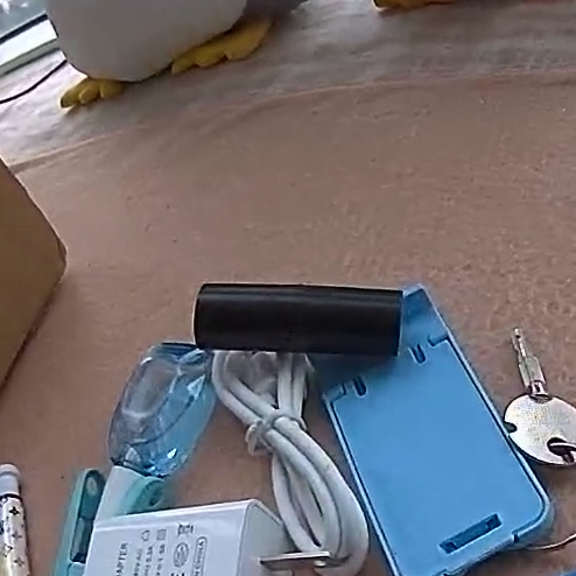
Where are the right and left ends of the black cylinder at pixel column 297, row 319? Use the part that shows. column 402, row 325 and column 193, row 317
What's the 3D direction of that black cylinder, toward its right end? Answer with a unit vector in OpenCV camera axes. [0.98, 0.06, -0.18]
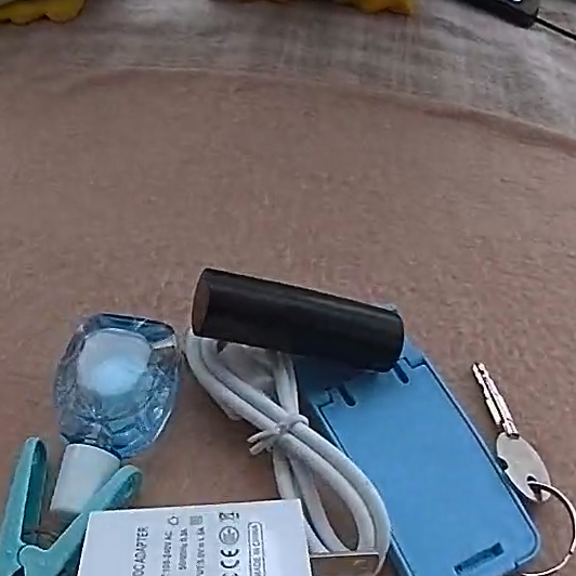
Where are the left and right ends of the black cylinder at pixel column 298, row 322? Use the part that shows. column 193, row 300 and column 402, row 347
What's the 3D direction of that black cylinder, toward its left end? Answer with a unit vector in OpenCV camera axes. [-0.93, -0.21, -0.31]
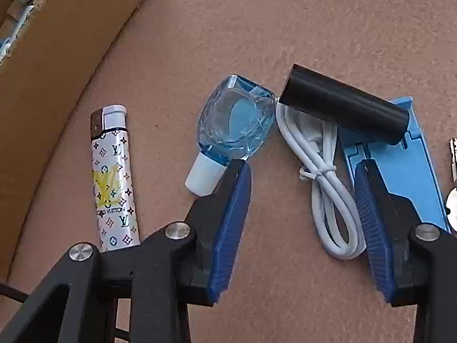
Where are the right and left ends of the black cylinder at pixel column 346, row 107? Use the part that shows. column 407, row 130 and column 285, row 83
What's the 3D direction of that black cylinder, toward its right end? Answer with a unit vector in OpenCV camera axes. [0.94, 0.35, 0.01]
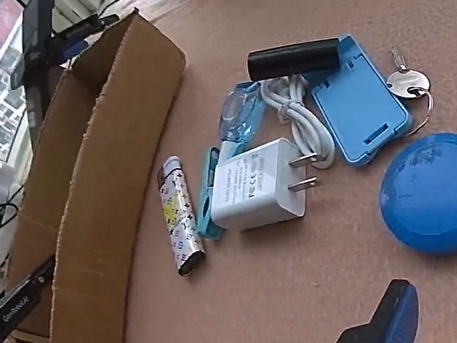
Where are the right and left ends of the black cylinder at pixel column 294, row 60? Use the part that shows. column 341, row 53 and column 247, row 68
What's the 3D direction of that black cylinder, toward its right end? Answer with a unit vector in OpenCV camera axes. [0.90, -0.12, -0.41]
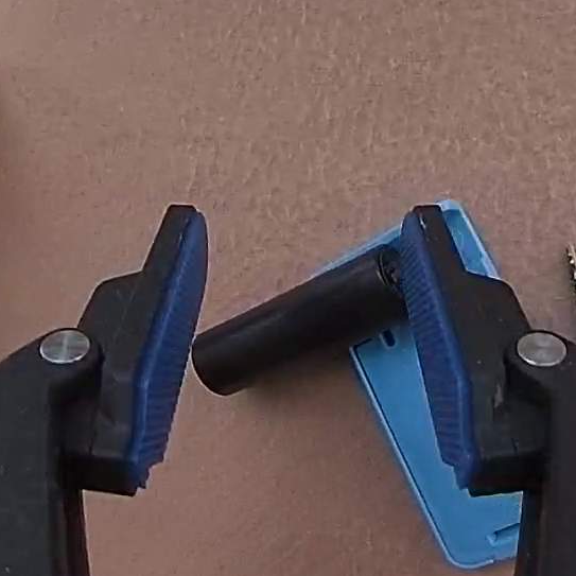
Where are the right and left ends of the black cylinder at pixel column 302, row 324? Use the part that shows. column 406, row 271 and column 196, row 372
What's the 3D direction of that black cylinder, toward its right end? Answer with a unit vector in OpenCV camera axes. [0.82, -0.43, -0.38]
